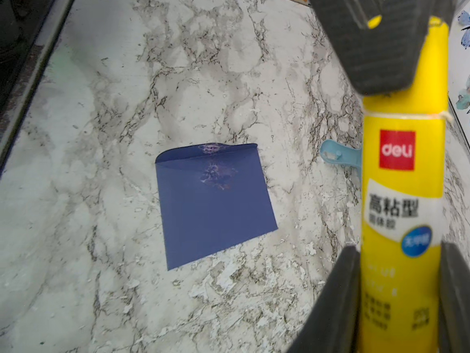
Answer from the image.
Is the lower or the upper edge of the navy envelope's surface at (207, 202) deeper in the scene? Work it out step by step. Normal (right, down, forward): (0.17, -0.37, -0.91)
Result: the upper edge
